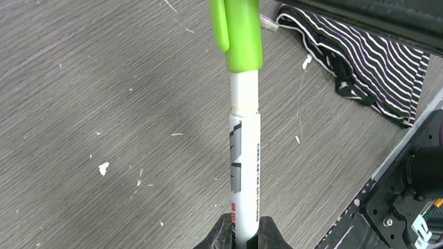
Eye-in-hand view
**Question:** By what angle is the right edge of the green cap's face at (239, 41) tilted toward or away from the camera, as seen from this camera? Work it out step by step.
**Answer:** Normal (right, down, forward): (-0.05, 0.27, -0.96)
Result: 0°

